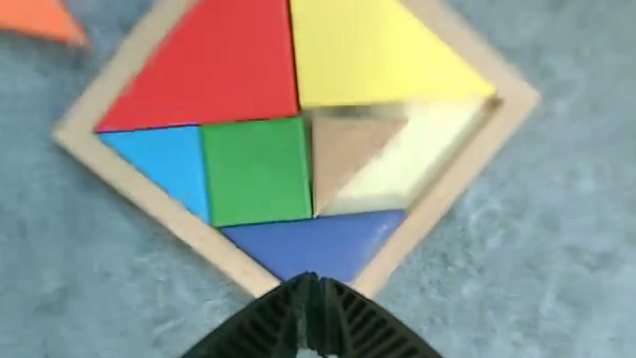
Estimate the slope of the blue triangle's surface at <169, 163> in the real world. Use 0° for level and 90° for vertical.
1°.

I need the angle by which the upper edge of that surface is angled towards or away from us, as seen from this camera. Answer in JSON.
{"direction": "towards", "degrees": 2}

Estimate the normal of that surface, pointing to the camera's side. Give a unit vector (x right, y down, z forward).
[-0.01, 0.07, -1.00]

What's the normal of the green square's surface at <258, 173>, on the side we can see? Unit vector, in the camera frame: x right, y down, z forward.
[0.00, 0.07, -1.00]

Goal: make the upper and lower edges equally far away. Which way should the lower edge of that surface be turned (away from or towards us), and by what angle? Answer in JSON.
{"turn": "towards", "degrees": 3}

